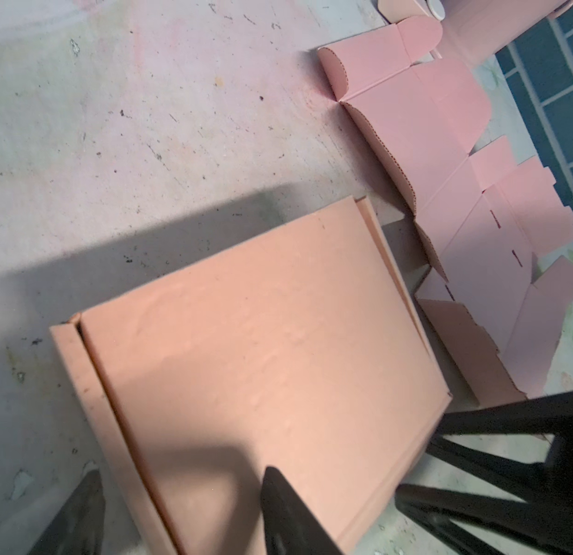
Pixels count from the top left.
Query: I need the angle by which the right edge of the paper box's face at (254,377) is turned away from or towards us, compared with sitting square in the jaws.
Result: 26° away
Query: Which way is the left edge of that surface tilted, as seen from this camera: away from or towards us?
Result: Towards
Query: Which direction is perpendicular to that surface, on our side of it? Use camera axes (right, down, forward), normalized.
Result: [0.70, -0.29, -0.65]
